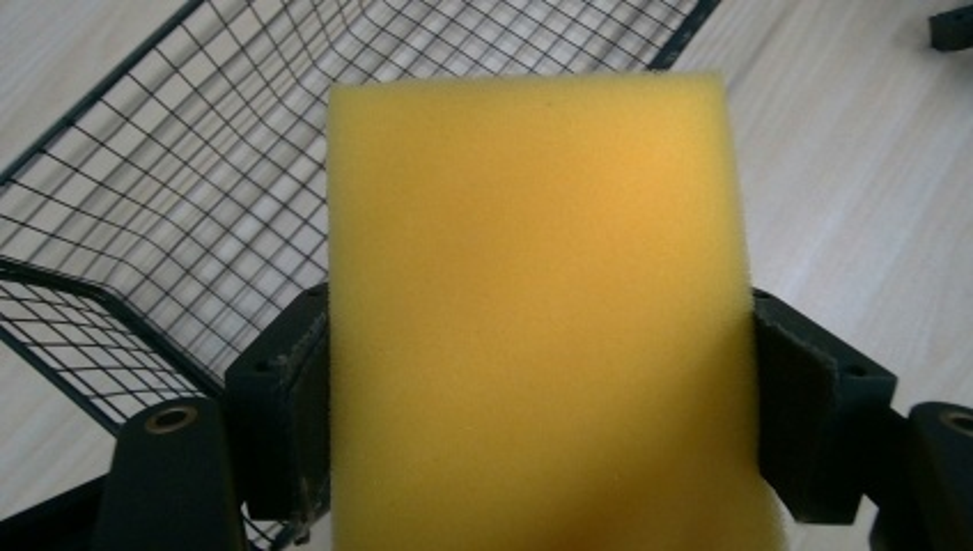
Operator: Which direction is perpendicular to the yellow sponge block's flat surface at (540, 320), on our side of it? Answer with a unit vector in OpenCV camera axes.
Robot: [0.02, -0.08, -1.00]
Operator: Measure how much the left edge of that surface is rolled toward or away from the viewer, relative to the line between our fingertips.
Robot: 1 degree toward.
